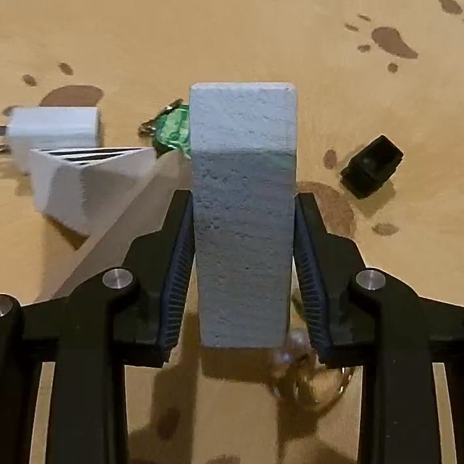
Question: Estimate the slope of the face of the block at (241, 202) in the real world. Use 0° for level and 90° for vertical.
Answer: 42 degrees

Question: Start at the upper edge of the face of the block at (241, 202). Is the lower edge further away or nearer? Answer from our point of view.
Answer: further away

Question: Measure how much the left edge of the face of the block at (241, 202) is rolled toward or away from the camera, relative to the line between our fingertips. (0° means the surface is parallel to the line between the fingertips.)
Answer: away by 4 degrees

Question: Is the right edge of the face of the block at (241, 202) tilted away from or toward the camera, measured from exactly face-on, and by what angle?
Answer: toward by 3 degrees

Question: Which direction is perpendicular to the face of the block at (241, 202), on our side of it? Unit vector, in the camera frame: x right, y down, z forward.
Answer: [-0.07, 0.25, -0.97]

